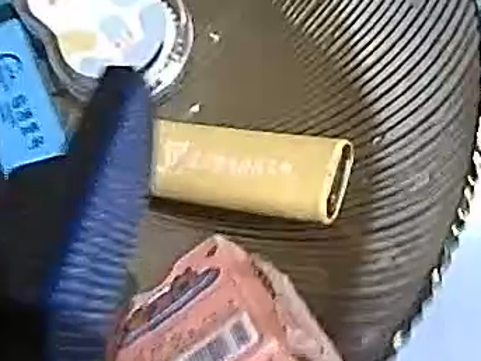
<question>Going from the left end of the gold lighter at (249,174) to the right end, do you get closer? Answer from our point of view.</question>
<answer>yes</answer>
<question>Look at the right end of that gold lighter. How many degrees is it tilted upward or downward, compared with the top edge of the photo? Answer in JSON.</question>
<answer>{"direction": "down", "degrees": 9}</answer>
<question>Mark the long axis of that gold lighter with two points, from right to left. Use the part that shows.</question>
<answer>(349,190) and (150,156)</answer>
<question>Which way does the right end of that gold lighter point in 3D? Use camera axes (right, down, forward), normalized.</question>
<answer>(0.87, 0.15, -0.46)</answer>
